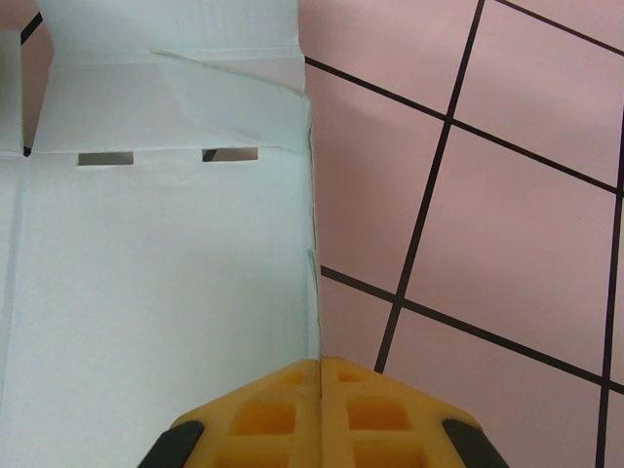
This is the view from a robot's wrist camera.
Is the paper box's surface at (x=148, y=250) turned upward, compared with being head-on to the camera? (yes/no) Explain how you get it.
Normal (right, down, forward): [0.12, -0.26, -0.96]
Result: yes
